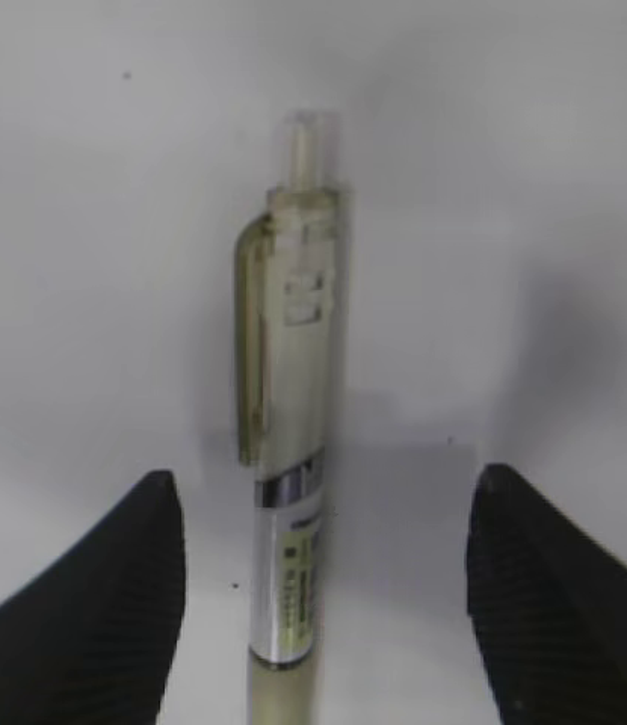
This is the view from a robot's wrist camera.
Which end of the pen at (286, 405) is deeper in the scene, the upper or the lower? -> Lower.
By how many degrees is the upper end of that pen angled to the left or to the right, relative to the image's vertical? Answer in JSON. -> {"direction": "right", "degrees": 2}
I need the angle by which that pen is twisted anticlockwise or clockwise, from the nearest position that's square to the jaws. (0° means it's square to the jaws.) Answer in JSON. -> {"direction": "clockwise", "degrees": 2}
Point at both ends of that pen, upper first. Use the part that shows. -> (293, 113) and (276, 724)
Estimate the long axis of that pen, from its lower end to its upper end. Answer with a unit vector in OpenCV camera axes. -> [0.04, -0.93, -0.37]
